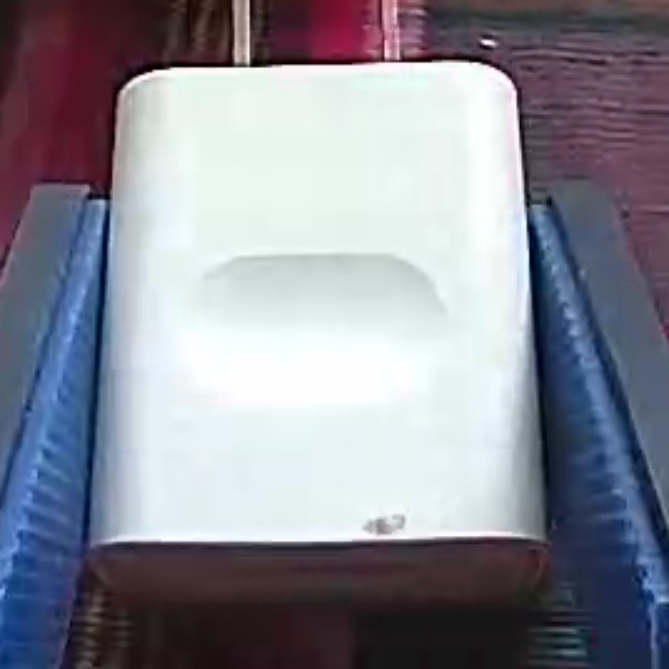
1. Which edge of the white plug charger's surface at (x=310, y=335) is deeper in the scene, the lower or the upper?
the upper edge
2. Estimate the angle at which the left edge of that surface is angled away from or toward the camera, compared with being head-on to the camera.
away from the camera by 4°
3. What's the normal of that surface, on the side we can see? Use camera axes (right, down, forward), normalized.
[-0.05, -0.30, -0.95]
